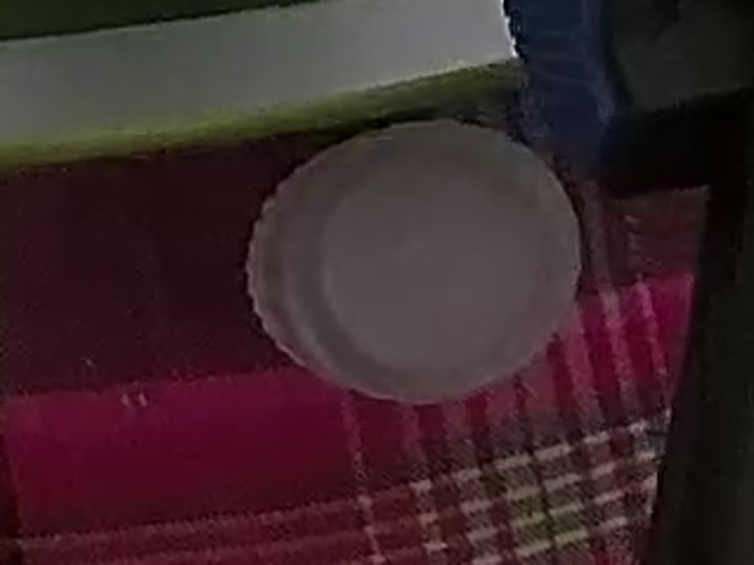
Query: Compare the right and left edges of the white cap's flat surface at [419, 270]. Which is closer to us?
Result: The left edge.
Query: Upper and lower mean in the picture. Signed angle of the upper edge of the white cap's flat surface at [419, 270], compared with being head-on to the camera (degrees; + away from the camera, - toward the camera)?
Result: -4
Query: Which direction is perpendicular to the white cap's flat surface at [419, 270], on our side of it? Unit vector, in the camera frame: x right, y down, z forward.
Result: [0.23, 0.07, -0.97]
